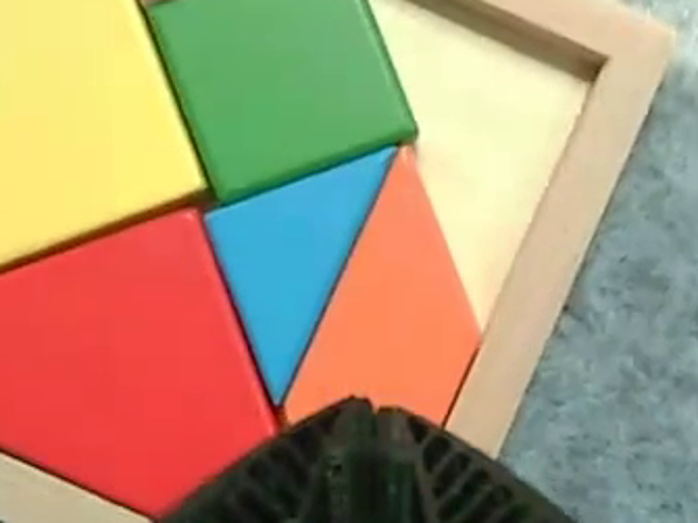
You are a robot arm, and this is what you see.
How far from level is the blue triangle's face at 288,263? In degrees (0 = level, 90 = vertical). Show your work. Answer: Normal (right, down, forward): [-0.07, -0.04, -1.00]
Up: [-0.06, -0.05, -1.00]
Result: 1°
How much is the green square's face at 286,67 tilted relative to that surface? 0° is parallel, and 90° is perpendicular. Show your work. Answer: Normal (right, down, forward): [-0.06, -0.05, -1.00]
Other normal: [-0.07, -0.04, -1.00]
Result: 1°
